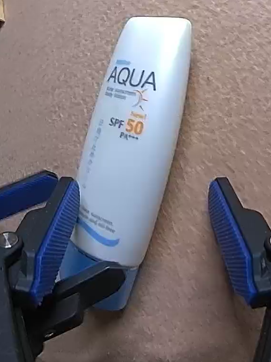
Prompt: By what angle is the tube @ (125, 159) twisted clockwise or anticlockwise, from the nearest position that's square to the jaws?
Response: 16° clockwise.

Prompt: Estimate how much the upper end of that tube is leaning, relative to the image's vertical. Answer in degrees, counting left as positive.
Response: -16

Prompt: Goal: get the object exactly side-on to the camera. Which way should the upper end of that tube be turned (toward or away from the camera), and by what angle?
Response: Turn it 8° away from the camera.

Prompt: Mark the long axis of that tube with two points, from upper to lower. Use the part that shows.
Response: (166, 13) and (85, 303)

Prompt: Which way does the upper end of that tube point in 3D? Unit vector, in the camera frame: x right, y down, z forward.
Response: x=0.27, y=-0.95, z=-0.17

